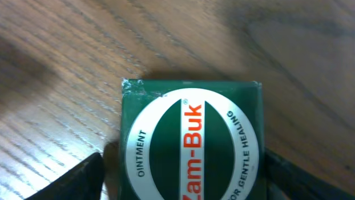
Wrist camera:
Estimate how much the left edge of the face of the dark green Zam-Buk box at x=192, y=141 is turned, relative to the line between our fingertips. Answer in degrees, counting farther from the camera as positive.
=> -2
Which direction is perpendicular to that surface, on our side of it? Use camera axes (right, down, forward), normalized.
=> x=0.06, y=-0.09, z=-0.99
